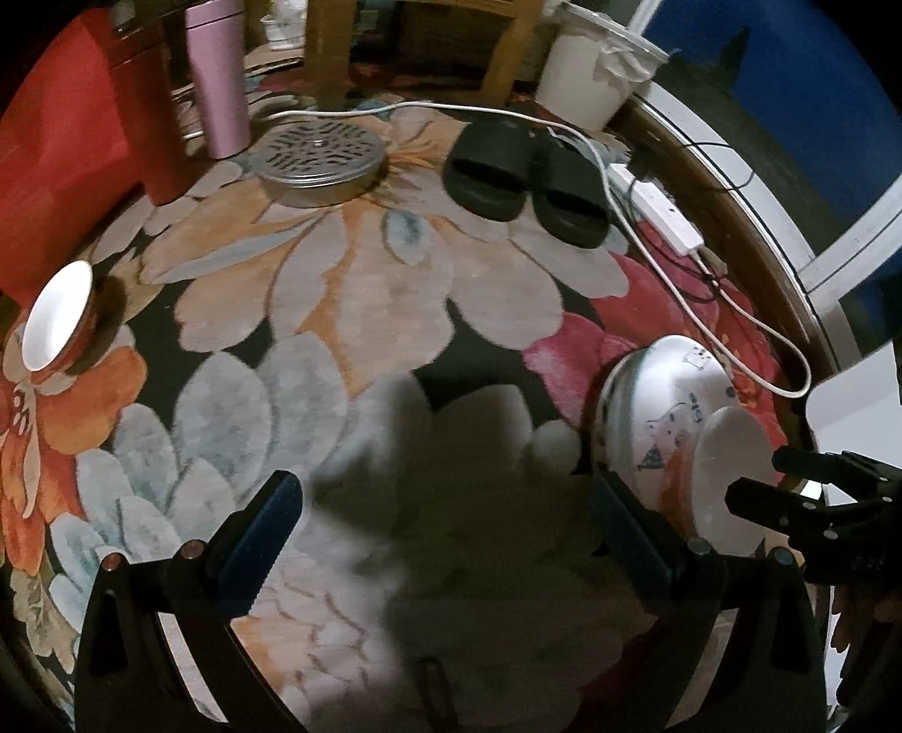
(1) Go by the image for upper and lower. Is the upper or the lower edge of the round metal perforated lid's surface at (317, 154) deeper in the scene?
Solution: Upper.
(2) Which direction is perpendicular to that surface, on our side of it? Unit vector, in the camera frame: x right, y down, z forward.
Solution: (0.22, -0.42, -0.88)
